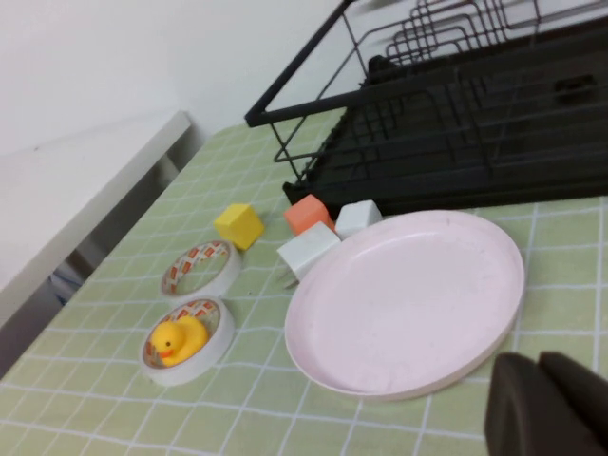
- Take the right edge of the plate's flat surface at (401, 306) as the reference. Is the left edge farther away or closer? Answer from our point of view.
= Farther away
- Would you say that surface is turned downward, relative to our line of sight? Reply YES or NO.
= NO
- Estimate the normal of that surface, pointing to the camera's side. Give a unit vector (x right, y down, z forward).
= x=-0.42, y=-0.70, z=-0.58
